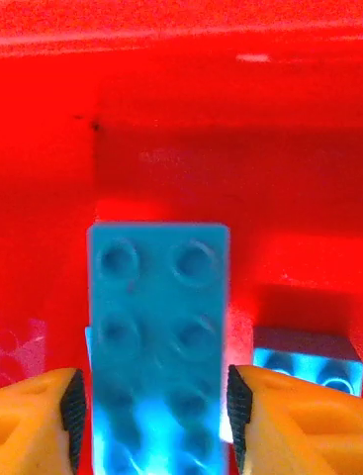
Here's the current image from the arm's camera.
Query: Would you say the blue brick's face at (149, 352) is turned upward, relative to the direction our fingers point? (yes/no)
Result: yes
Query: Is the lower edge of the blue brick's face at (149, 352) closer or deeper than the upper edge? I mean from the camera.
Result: deeper
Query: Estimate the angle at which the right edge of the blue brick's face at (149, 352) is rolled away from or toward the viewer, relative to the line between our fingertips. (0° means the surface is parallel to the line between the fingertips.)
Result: 6° toward
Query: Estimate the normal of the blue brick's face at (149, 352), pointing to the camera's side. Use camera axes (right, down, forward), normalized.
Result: x=-0.02, y=0.09, z=-1.00
